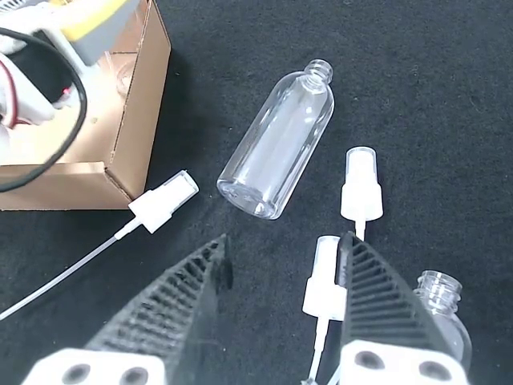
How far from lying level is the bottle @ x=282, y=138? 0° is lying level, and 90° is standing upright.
1 degree
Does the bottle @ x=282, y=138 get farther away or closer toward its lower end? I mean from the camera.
Closer
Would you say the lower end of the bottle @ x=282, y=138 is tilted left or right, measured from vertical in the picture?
Left
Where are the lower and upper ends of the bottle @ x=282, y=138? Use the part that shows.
x=241, y=209 and x=326, y=62
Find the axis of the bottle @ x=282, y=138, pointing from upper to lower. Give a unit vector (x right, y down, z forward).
x=-0.47, y=0.83, z=-0.31
